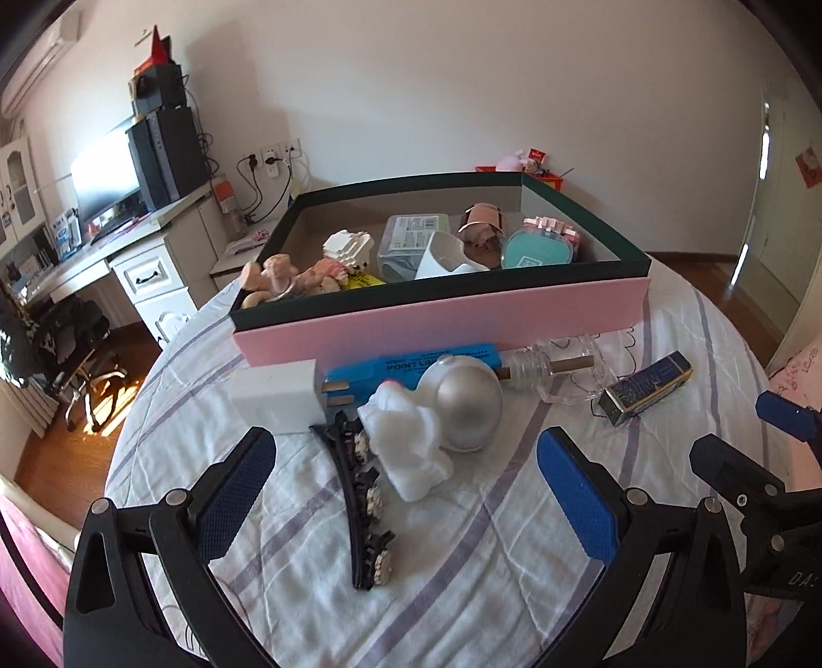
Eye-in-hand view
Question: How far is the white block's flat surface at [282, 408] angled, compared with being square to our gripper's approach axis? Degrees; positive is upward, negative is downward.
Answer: -21

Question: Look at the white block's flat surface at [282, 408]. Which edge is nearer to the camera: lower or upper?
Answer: The upper edge

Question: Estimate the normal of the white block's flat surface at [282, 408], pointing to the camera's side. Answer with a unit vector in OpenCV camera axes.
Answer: (0.11, 0.57, -0.81)

